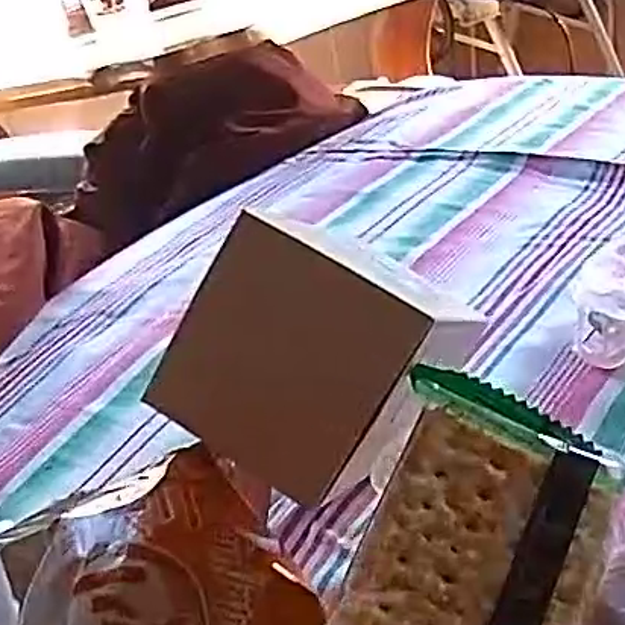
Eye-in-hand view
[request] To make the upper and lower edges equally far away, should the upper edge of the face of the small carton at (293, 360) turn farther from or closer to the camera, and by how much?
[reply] Turn it closer to the camera by 1 deg.
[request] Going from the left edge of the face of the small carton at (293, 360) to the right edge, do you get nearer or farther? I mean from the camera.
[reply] Nearer.
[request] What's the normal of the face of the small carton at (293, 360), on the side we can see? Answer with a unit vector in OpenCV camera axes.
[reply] x=-0.31, y=-0.07, z=-0.95
